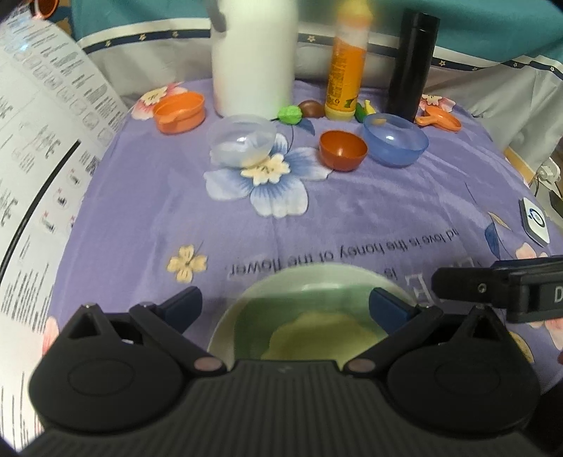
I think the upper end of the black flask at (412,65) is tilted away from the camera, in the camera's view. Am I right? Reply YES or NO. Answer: NO
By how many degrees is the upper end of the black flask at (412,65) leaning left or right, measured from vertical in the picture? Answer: 11° right
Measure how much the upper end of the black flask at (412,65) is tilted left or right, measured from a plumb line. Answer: 3° left
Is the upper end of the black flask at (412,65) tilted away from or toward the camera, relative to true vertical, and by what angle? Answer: 2° away from the camera
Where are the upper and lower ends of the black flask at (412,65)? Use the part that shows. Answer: (421,12) and (400,118)
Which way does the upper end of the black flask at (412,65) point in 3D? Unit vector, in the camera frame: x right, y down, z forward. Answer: x=0.00, y=-0.65, z=-0.76
